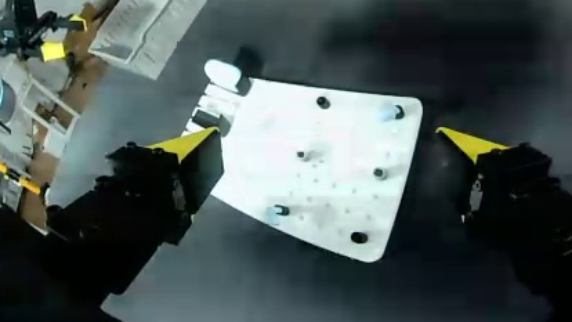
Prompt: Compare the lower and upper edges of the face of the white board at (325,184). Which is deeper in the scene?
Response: upper

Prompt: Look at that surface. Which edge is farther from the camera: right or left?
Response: left

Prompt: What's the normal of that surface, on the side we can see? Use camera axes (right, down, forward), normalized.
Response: x=-0.50, y=-0.29, z=-0.82

